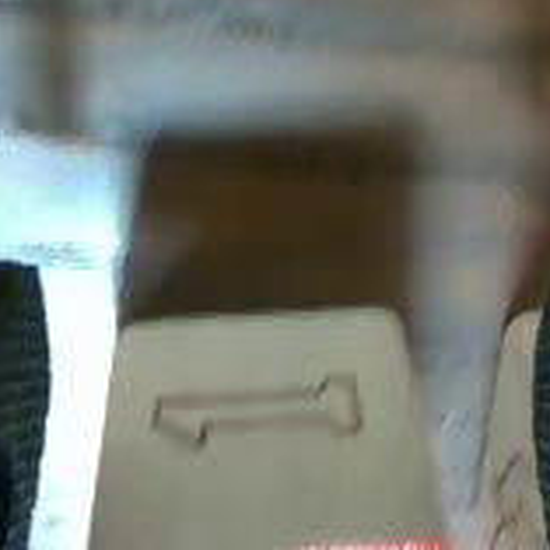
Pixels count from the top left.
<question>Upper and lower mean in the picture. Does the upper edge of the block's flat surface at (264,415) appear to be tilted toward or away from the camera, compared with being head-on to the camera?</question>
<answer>Away</answer>
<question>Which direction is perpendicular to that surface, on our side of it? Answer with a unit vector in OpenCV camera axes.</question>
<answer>(-0.01, -0.83, -0.56)</answer>
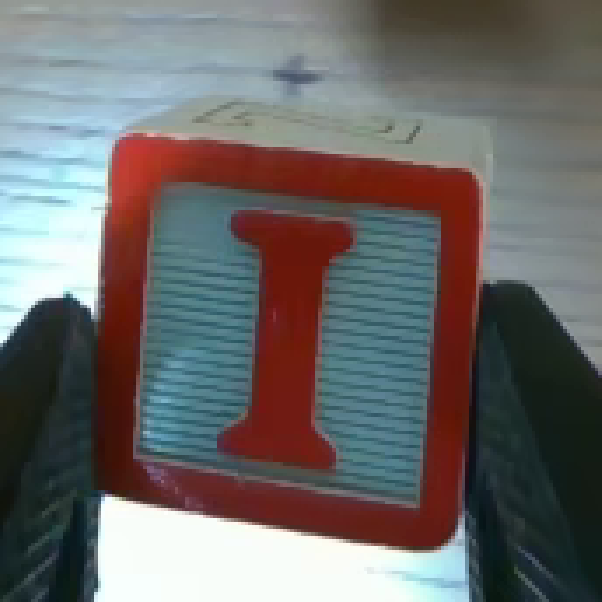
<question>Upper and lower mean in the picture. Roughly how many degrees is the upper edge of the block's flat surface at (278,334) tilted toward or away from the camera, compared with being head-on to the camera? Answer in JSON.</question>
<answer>{"direction": "toward", "degrees": 13}</answer>
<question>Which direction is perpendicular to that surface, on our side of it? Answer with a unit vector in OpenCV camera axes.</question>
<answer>(-0.14, 0.20, -0.97)</answer>
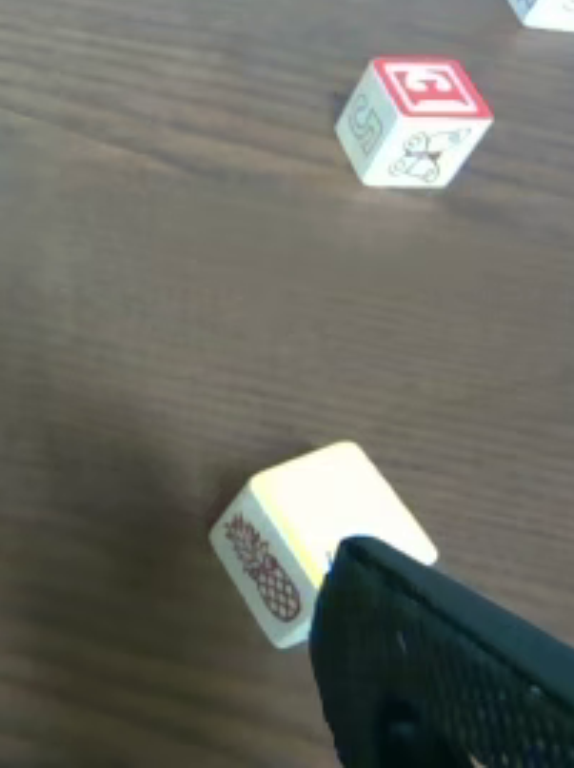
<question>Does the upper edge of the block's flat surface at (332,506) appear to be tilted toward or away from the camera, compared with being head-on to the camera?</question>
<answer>Away</answer>
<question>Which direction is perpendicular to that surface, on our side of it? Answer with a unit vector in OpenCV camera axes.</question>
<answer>(0.34, -0.53, -0.78)</answer>
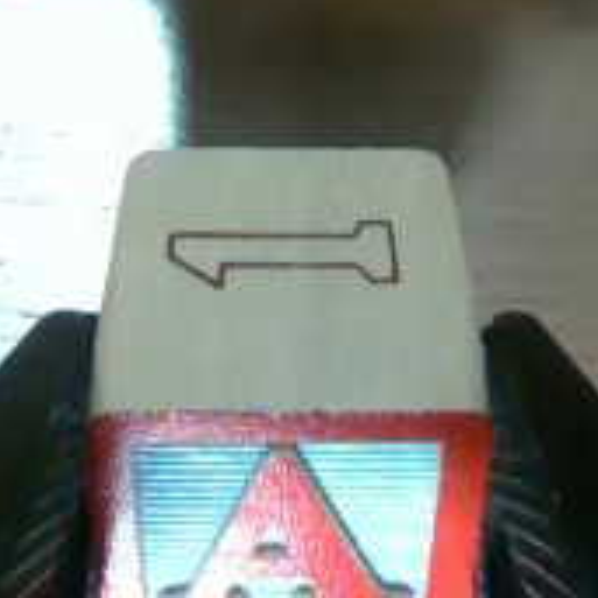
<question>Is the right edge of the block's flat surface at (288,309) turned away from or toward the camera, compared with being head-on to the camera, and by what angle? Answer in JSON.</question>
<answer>{"direction": "none", "degrees": 0}</answer>
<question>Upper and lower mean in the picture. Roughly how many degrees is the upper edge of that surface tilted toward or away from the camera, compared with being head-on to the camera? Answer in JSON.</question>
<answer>{"direction": "away", "degrees": 44}</answer>
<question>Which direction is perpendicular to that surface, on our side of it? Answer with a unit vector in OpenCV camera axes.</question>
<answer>(0.00, -0.70, -0.72)</answer>
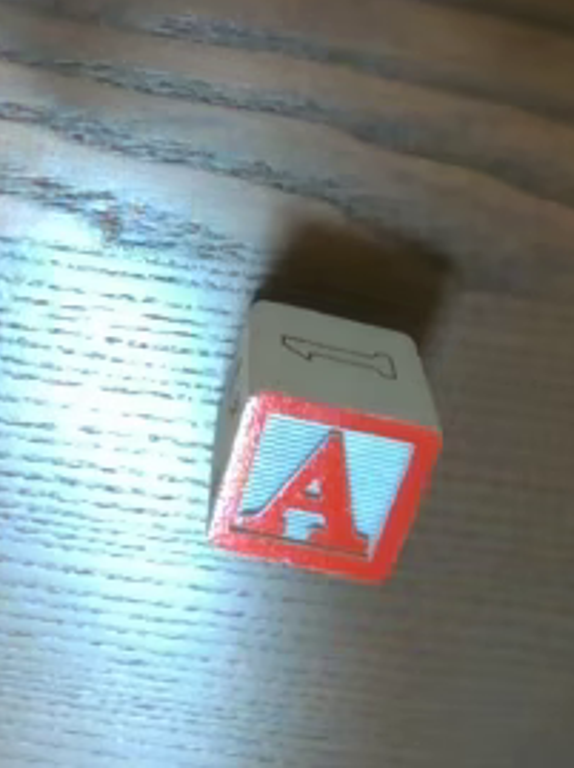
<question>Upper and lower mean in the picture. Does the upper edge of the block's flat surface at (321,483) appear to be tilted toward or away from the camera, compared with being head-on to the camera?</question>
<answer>Toward</answer>
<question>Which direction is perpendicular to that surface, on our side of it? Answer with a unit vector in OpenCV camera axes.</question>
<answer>(0.02, 0.50, -0.87)</answer>
